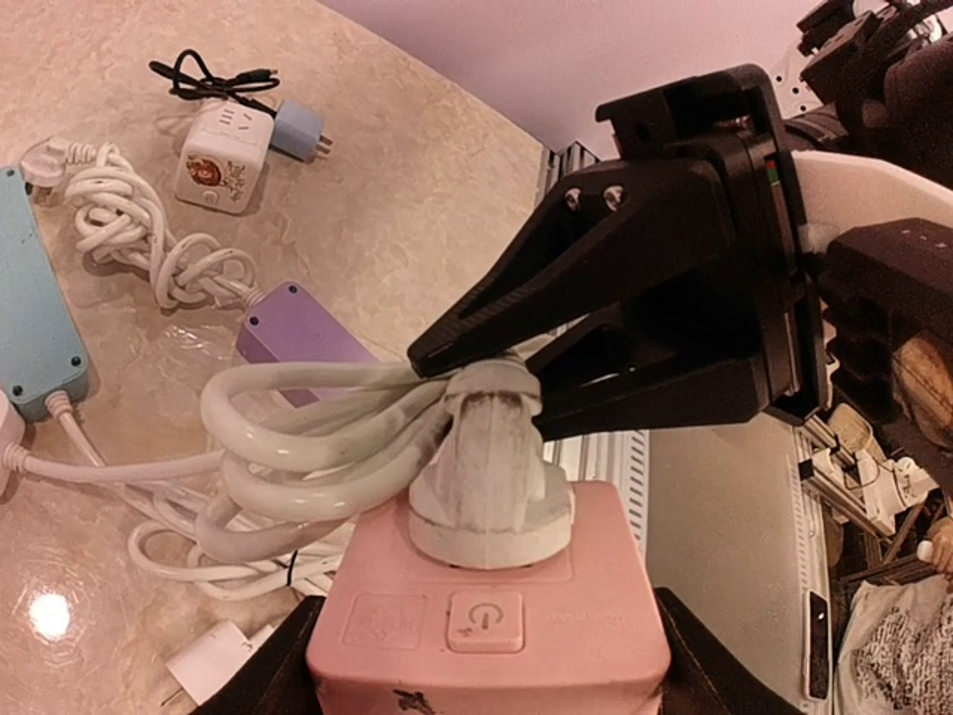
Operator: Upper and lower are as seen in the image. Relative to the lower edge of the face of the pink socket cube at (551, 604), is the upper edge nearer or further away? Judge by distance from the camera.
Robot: Further away
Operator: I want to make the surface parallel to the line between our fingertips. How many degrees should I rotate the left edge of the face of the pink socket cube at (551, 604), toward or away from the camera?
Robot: Turn it 1° away from the camera
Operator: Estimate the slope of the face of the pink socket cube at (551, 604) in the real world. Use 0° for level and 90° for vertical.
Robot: 46°
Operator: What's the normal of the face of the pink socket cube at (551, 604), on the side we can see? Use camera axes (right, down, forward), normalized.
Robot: [-0.02, -0.91, -0.42]
